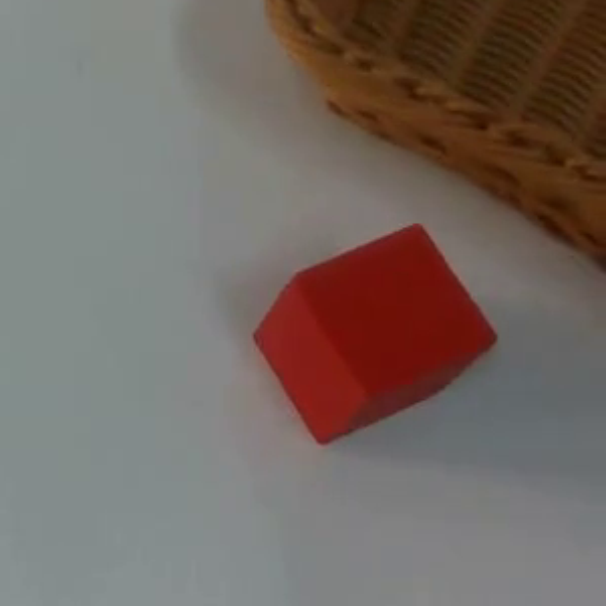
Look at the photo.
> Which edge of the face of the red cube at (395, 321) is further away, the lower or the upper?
the upper edge
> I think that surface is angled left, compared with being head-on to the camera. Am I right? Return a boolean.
false
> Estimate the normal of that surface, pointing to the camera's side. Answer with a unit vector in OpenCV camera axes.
[0.27, -0.44, -0.86]
